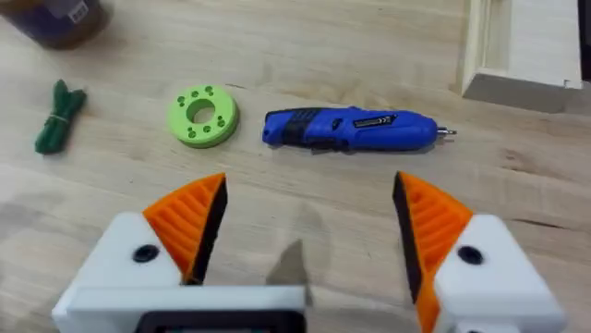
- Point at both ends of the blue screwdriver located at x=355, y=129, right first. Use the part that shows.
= x=456, y=133 and x=262, y=126
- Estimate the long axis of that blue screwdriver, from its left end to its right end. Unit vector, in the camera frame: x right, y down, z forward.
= x=0.99, y=0.05, z=-0.15
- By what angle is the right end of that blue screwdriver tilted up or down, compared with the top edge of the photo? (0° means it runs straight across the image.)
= 2° down
